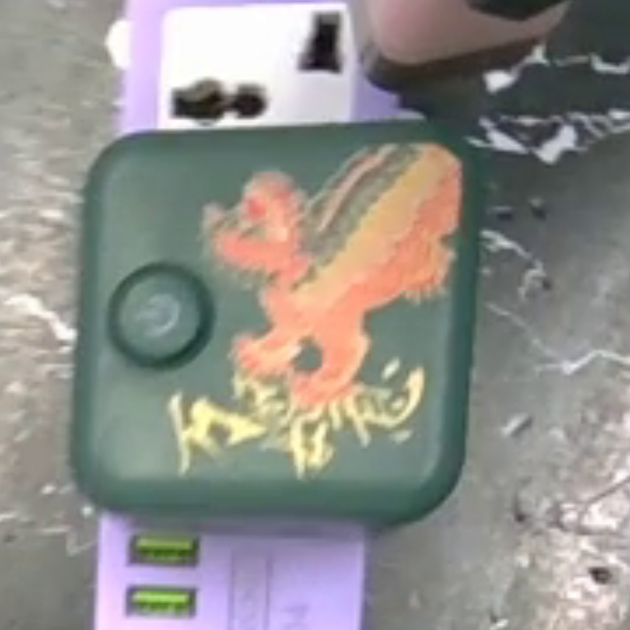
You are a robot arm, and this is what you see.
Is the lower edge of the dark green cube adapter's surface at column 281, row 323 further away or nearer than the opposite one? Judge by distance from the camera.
Nearer

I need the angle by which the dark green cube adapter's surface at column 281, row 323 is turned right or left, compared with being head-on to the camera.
0 degrees

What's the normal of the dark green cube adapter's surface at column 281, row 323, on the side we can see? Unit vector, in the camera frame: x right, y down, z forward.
[0.03, -0.18, -0.98]

